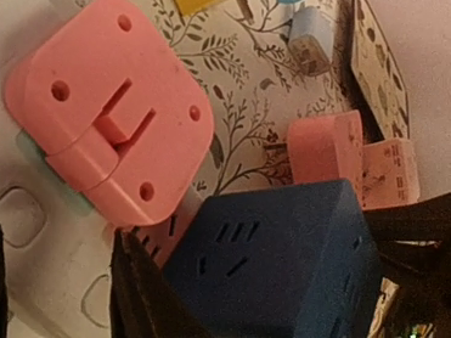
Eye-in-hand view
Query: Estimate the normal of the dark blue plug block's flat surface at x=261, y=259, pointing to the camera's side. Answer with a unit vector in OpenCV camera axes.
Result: (-0.44, -0.72, -0.53)
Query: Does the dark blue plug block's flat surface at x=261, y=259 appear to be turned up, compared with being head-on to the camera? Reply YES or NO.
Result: YES
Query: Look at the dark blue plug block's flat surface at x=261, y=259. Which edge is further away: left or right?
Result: Left
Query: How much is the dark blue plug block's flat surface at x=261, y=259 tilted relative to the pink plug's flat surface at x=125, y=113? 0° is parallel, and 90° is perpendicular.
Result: 87 degrees
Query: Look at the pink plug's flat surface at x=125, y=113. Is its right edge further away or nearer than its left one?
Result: Further away
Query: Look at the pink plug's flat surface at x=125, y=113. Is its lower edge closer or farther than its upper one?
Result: Closer
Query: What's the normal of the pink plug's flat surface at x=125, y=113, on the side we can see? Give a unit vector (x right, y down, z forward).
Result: (0.79, -0.12, -0.61)
